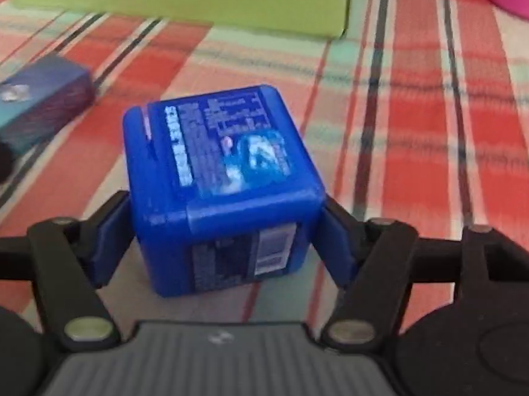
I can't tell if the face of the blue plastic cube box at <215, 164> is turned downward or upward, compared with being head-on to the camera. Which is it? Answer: up
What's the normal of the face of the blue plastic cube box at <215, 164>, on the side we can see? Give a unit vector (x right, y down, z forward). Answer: [0.04, -0.57, -0.82]
